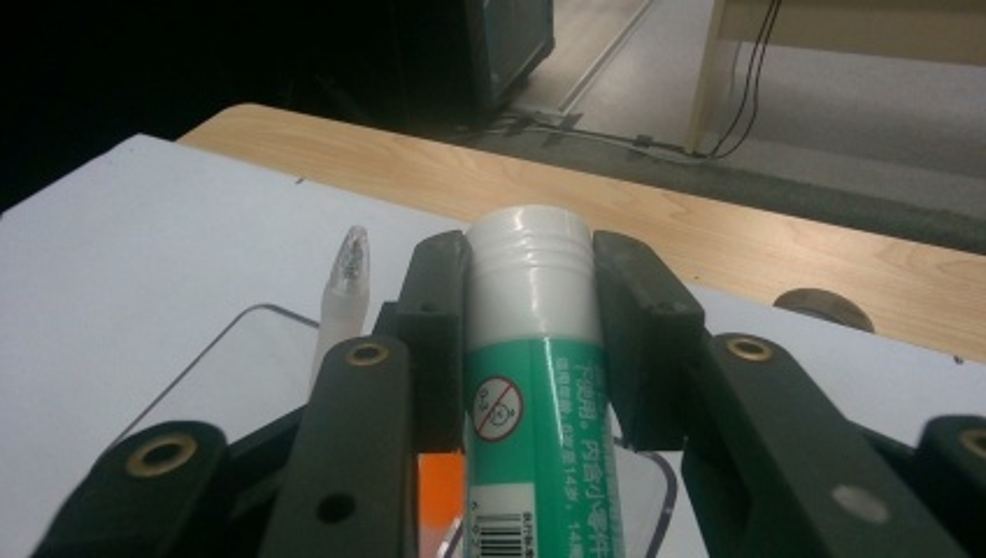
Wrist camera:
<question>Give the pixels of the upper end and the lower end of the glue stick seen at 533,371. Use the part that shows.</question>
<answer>532,205 and 535,557</answer>
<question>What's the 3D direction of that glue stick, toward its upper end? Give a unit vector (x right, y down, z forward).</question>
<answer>[0.03, -0.89, 0.46]</answer>
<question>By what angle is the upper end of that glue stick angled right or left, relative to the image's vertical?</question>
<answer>0°</answer>
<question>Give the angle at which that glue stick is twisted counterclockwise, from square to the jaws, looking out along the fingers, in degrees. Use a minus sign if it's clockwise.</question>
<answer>-2</answer>
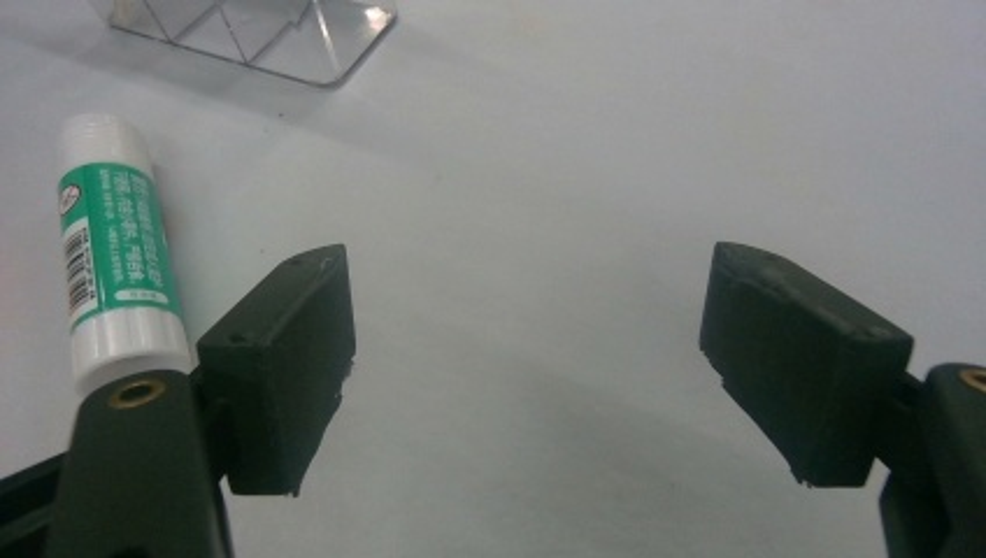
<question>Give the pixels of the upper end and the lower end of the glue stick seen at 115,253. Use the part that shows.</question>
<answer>98,114 and 131,385</answer>
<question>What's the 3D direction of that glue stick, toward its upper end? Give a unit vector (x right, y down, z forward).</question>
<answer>[-0.44, -0.77, 0.46]</answer>
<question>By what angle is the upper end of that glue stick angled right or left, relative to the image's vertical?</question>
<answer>left by 7°</answer>
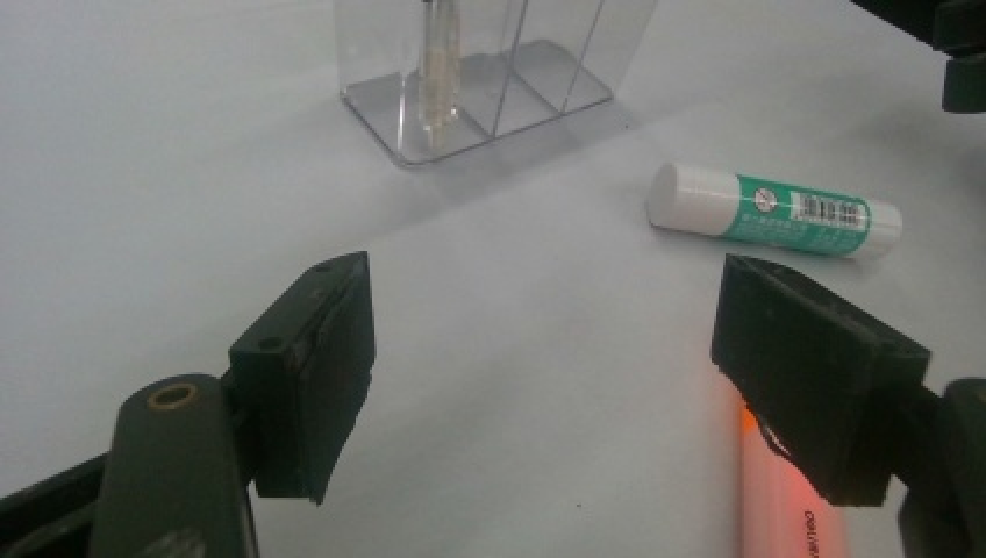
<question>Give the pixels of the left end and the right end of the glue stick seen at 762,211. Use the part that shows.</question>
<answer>649,191 and 899,236</answer>
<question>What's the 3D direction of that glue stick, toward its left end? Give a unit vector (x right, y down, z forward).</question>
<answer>[-0.98, -0.15, -0.11]</answer>
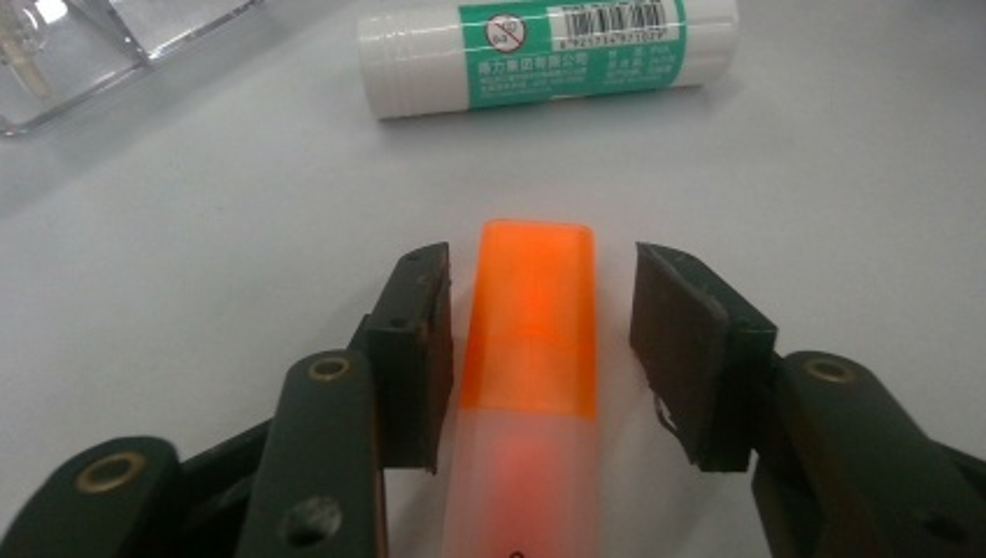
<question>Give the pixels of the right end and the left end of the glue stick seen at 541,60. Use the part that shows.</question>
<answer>735,48 and 362,72</answer>
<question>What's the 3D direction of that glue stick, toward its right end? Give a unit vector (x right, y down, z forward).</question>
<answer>[0.99, -0.10, 0.08]</answer>
